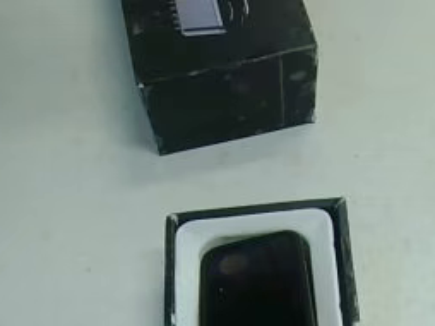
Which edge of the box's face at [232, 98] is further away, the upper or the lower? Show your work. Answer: Normal (right, down, forward): x=0.16, y=0.64, z=-0.75
Result: The lower edge.
